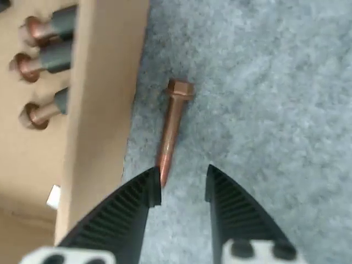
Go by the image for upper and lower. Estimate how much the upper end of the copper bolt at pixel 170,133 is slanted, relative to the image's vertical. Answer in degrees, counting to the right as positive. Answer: 12
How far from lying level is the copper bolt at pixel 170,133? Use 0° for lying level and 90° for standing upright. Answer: 6 deg
